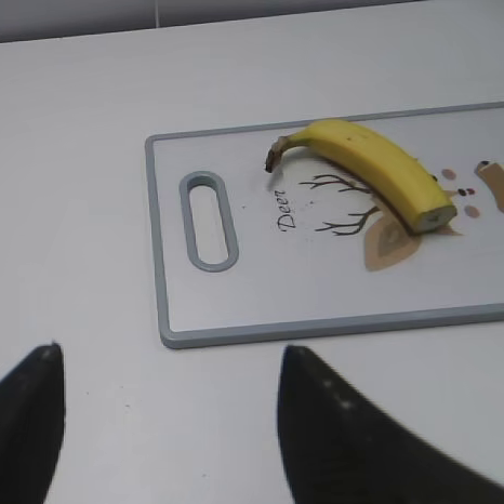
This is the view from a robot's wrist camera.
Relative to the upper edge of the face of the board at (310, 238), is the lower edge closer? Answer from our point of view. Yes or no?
yes
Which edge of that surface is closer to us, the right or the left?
left
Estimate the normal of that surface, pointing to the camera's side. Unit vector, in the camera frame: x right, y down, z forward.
[0.07, -0.62, -0.78]
